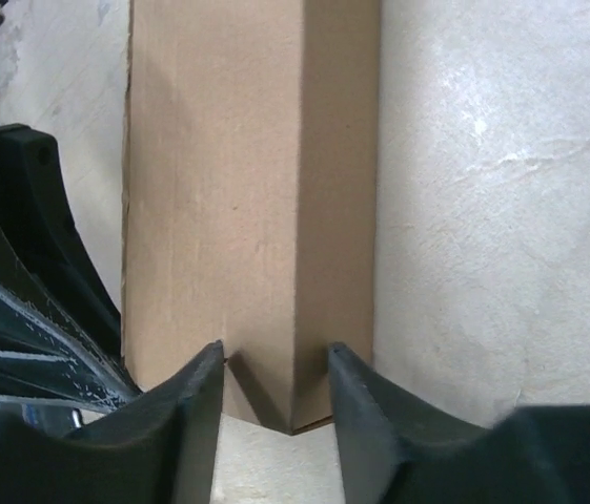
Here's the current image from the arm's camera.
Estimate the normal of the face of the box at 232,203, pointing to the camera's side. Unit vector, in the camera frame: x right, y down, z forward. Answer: [-0.59, -0.02, -0.81]
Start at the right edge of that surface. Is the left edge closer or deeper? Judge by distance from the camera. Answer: Deeper
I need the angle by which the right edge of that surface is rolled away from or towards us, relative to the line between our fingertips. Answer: Towards by 38 degrees
